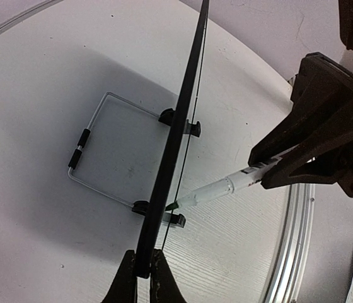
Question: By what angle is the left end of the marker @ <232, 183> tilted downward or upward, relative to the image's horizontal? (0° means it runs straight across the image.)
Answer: 25° down

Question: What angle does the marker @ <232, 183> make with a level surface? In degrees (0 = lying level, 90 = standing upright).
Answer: 25°

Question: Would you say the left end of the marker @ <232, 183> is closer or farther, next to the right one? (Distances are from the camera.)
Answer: closer

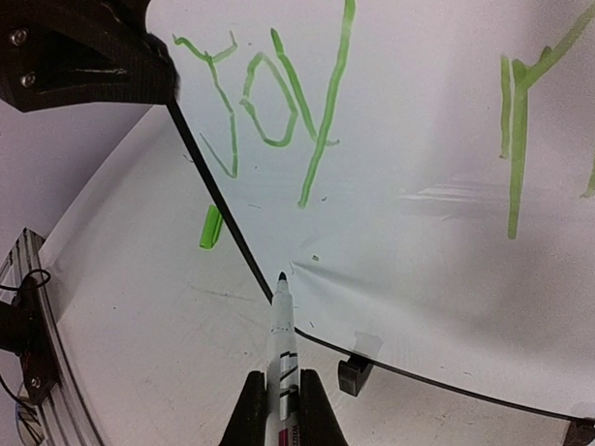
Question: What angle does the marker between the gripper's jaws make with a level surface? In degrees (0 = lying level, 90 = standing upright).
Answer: 31°

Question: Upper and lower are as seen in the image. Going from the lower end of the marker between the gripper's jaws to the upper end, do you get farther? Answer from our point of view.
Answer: yes

